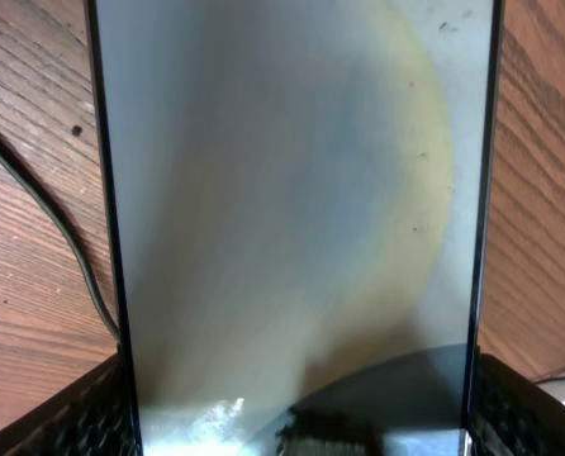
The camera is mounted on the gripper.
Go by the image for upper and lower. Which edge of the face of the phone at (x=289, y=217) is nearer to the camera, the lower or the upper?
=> upper
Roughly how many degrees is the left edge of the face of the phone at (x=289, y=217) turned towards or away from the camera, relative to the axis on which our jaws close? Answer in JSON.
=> {"direction": "towards", "degrees": 3}
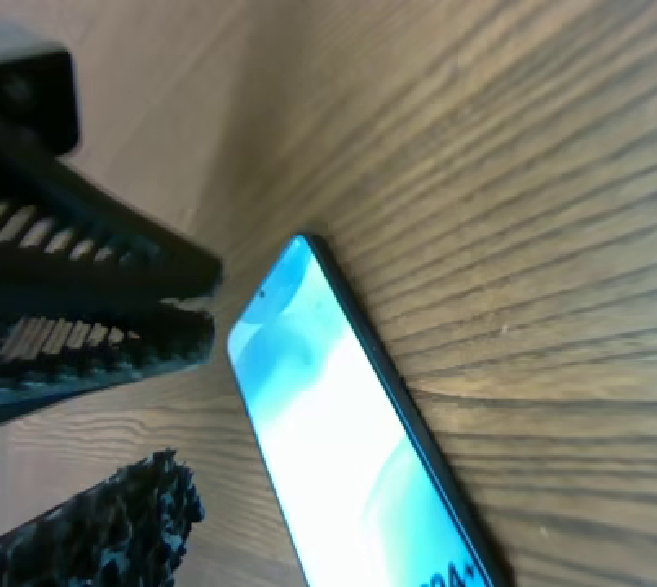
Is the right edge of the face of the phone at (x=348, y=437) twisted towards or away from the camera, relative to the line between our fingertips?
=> towards
